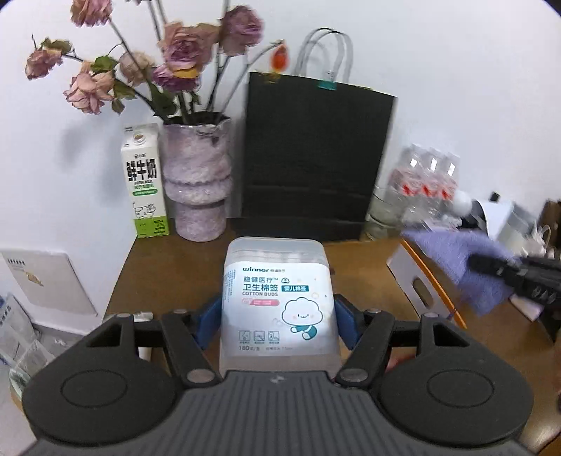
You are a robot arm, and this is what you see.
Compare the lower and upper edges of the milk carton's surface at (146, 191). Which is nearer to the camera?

upper

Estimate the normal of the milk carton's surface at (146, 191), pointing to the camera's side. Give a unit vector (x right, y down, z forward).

x=0.31, y=0.56, z=-0.77

